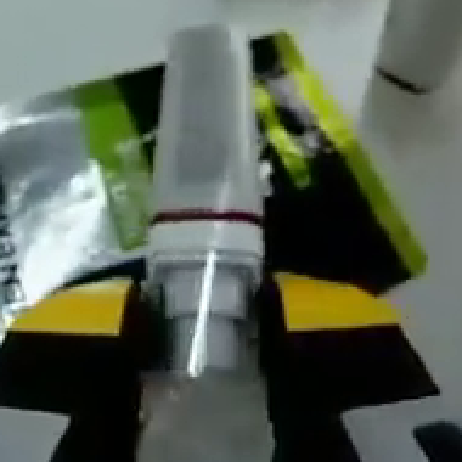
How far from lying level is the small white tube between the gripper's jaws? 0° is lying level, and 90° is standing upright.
8 degrees
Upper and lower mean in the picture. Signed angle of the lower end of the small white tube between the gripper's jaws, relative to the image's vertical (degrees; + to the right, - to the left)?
-1
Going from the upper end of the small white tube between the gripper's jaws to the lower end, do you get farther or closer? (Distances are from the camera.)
Closer
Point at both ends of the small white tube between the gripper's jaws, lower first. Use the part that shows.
(203,376) and (210,25)
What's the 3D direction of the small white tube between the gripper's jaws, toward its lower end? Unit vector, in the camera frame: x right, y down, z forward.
[0.01, 0.85, -0.52]
